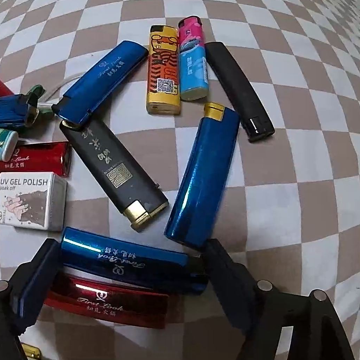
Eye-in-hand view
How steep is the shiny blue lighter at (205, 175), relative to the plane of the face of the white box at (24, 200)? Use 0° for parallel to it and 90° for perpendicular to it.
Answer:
0°.
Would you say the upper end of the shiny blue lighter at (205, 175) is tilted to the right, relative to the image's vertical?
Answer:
Yes.
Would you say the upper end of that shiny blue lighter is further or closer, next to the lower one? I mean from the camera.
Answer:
Further.
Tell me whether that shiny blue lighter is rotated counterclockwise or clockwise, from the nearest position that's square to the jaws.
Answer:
CW.
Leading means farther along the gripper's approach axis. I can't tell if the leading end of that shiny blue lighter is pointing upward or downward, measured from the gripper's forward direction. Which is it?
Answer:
Up.
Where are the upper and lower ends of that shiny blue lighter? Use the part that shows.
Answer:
(224, 105) and (181, 243)
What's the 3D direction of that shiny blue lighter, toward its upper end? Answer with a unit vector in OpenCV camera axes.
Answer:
(0.33, -0.92, 0.23)
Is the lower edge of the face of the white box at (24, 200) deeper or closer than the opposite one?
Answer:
Closer.
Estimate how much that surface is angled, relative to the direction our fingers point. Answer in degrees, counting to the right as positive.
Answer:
-6
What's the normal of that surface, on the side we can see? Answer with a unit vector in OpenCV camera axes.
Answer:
(0.12, -0.21, -0.97)
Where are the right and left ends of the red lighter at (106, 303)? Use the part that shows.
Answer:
(166, 313) and (48, 287)
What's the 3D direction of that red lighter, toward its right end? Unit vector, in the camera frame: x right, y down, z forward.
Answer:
(0.99, 0.12, 0.07)
